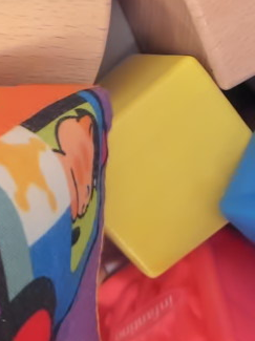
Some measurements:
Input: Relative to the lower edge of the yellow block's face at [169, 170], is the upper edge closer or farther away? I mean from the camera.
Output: closer
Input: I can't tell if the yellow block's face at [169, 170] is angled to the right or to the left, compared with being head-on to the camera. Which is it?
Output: to the right
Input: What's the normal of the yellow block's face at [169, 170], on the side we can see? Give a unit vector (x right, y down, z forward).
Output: (0.28, 0.21, -0.94)
